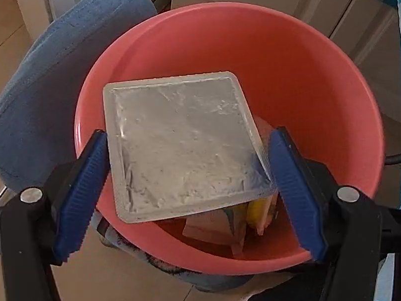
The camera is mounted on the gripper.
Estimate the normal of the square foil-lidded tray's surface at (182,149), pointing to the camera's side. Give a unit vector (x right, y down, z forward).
[0.15, -0.35, -0.93]

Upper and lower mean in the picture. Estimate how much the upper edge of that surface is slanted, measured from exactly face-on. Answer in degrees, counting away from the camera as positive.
21

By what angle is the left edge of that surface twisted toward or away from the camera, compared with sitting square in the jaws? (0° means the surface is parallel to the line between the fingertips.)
6 degrees toward

